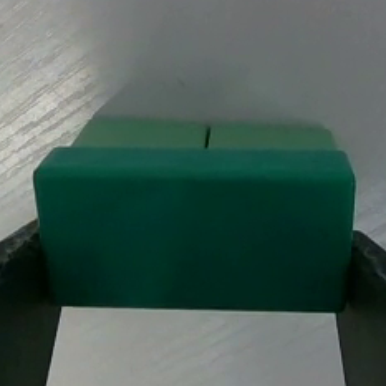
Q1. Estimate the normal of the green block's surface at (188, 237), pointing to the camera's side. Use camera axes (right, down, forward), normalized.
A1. (-0.09, 0.38, -0.92)

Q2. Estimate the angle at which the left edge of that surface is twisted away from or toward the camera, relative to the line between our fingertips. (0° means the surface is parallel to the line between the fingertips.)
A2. 2 degrees away

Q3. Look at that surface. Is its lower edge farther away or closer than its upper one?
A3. Farther away

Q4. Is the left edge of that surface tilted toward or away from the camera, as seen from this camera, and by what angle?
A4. 6 degrees away

